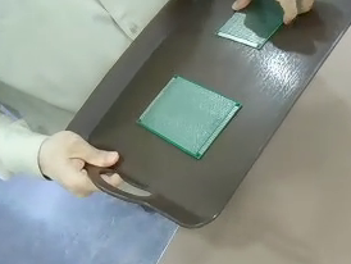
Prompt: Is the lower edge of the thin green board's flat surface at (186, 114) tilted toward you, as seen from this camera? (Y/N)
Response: Y

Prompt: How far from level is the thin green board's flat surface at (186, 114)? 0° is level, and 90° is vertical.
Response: 2°.

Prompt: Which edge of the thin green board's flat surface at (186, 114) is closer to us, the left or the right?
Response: The right edge.

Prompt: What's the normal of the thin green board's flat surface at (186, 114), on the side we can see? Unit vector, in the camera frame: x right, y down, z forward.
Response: (-0.44, -0.51, -0.74)

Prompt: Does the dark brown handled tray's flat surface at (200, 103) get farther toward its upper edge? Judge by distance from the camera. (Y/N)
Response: Y

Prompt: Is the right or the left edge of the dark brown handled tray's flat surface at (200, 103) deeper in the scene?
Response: The left edge.

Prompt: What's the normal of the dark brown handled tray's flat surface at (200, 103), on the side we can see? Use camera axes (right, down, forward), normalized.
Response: (-0.45, -0.50, -0.74)

